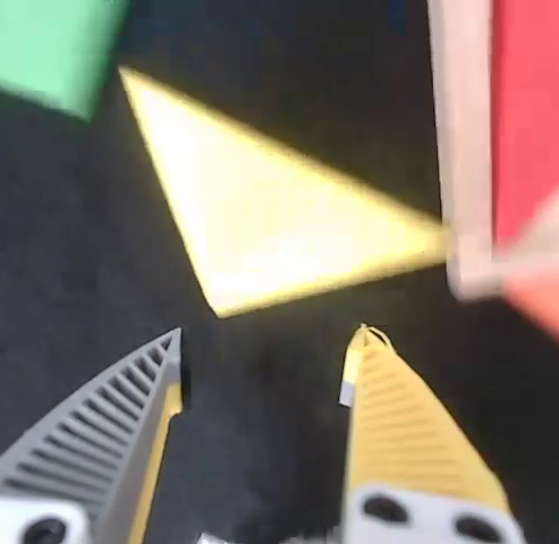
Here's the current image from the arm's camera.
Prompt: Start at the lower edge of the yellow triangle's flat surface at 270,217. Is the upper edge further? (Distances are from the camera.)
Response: No.

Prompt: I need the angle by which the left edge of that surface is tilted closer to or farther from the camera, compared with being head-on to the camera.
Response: Closer to the camera by 6°.

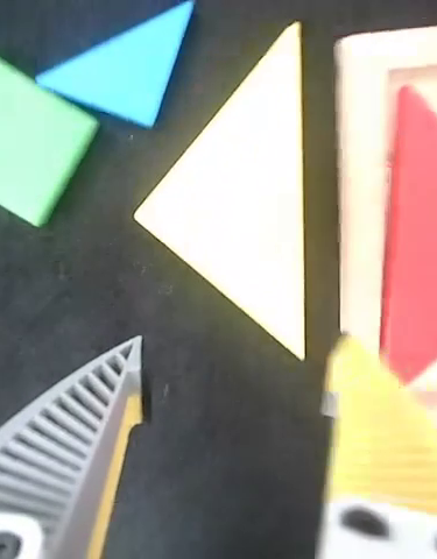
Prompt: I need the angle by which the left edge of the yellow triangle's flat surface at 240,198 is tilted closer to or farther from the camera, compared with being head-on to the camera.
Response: Closer to the camera by 5°.

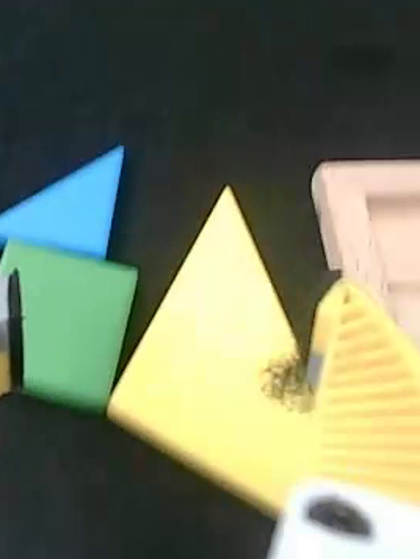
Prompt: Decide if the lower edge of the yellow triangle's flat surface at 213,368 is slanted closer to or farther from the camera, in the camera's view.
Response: Closer to the camera.

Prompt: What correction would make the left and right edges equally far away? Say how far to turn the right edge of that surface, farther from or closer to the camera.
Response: Turn it closer to the camera by 13°.

